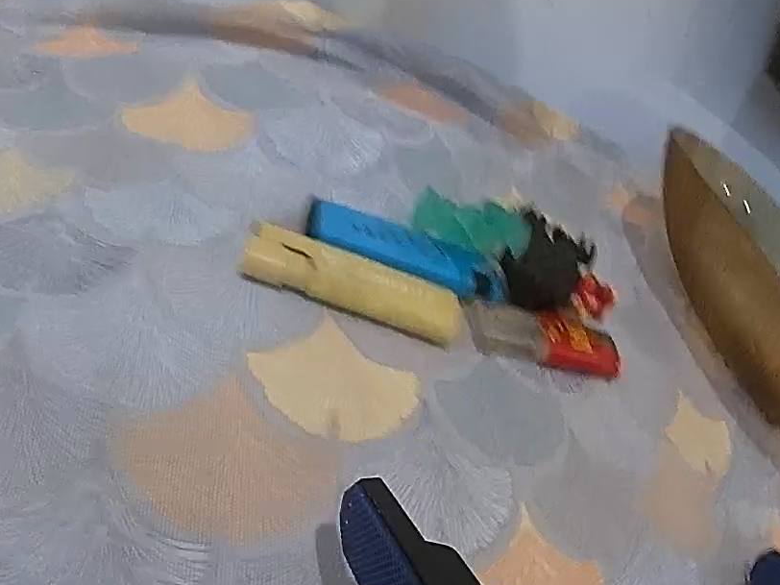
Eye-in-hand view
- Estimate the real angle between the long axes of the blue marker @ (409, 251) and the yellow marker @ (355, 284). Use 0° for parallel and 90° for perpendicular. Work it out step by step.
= Ends: left (308, 214); right (509, 291)
Axis, right to left (right, down, forward): (-0.91, -0.32, -0.27)
Other ends: right (463, 327); left (246, 244)
Other axis, left to right: (0.91, 0.34, 0.24)
Result: 2°
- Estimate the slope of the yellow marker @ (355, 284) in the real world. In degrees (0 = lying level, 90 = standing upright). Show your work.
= Ends: right (463, 327); left (246, 244)
Axis, left to right (right, down, forward): (0.91, 0.34, 0.24)
Up: (0.41, -0.69, -0.59)
Result: 0°
